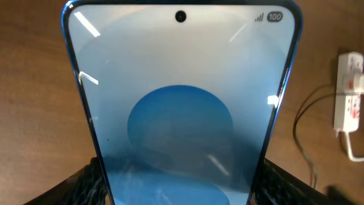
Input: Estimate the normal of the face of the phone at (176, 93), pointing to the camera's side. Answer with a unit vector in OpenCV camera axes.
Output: (-0.02, 0.38, -0.92)
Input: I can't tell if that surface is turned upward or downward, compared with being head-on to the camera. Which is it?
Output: down
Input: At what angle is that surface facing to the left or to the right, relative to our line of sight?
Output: 3° left
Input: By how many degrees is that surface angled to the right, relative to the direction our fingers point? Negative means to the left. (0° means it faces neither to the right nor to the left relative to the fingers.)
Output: -1
